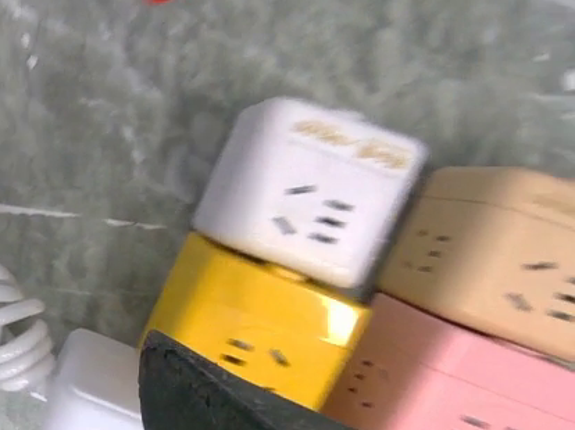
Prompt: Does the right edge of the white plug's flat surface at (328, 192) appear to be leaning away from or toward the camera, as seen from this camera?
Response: Away from the camera

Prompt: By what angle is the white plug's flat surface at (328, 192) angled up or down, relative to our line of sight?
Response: 1° down

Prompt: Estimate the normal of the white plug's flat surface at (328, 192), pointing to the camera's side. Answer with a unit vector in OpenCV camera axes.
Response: [0.29, 0.05, -0.95]

